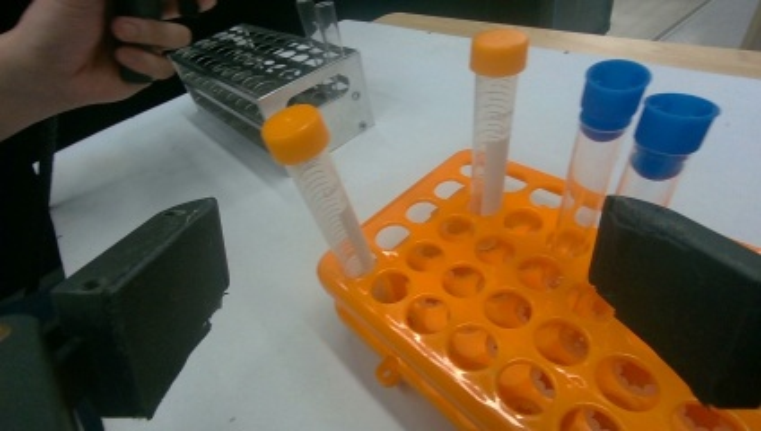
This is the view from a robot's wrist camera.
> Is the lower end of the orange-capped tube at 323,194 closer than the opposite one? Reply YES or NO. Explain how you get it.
Ends: lower 361,274; upper 284,109
Axis, upper to lower (right, down, forward): (0.22, 0.65, 0.73)
Result: NO
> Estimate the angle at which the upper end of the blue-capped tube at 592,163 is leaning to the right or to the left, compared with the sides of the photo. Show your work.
Ends: upper 623,60; lower 564,256
Result: to the right by 17 degrees
